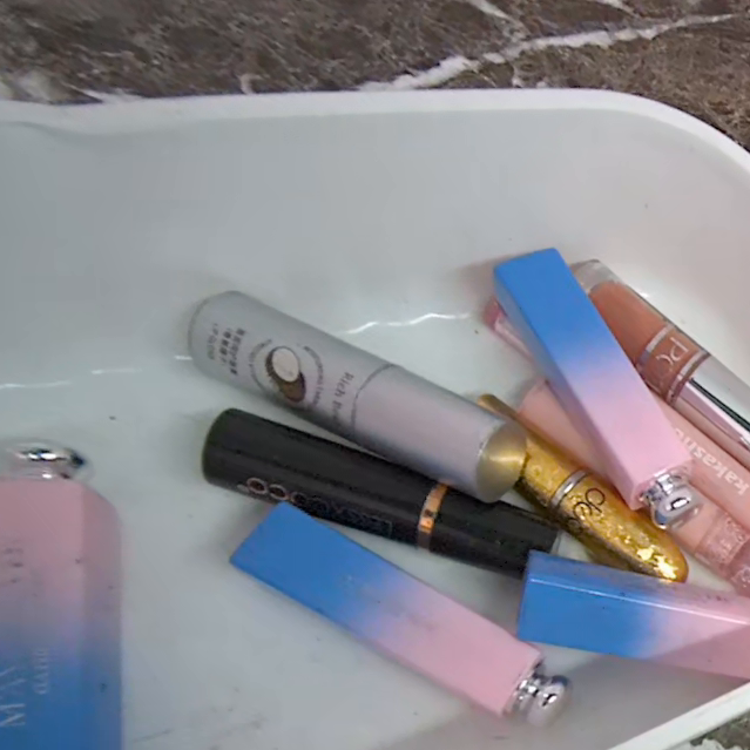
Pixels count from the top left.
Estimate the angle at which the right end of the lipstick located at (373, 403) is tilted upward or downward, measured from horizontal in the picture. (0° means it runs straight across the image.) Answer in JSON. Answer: {"direction": "down", "degrees": 25}
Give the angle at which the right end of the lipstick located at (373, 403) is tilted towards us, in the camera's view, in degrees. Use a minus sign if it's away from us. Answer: 31
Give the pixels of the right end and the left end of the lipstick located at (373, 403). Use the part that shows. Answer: (518, 473) and (192, 317)
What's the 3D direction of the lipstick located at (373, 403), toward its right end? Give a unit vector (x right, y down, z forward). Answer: x=0.78, y=0.36, z=-0.52
